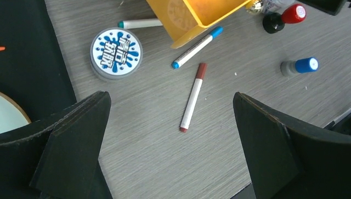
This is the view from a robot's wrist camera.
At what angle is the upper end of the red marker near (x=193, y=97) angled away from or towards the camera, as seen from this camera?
11° away from the camera.
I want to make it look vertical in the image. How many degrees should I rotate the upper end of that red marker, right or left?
Turn it 17° left.
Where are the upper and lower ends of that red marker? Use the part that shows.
(x=204, y=63) and (x=182, y=132)
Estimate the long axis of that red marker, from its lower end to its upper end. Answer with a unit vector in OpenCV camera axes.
[0.32, -0.94, 0.14]
